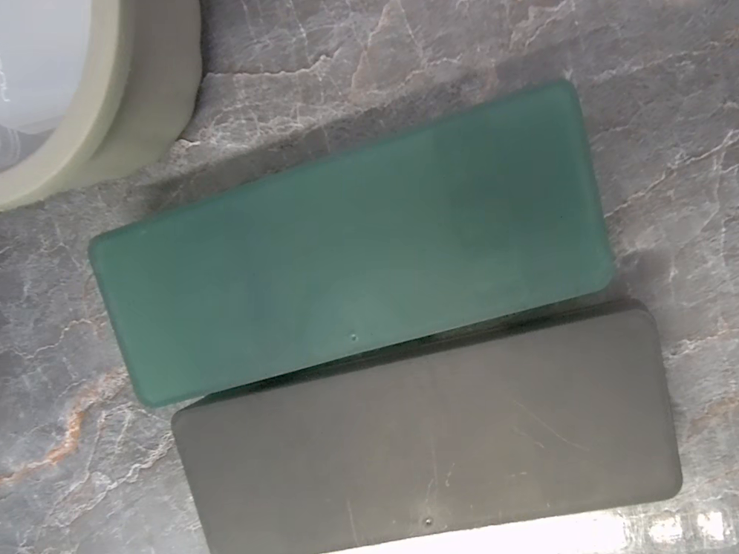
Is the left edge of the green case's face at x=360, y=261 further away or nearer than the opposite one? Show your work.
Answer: Normal (right, down, forward): x=-0.34, y=0.05, z=-0.94
Result: further away
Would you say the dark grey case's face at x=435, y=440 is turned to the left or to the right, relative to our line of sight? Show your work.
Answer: Normal (right, down, forward): x=-0.34, y=0.05, z=-0.94
Result: to the left
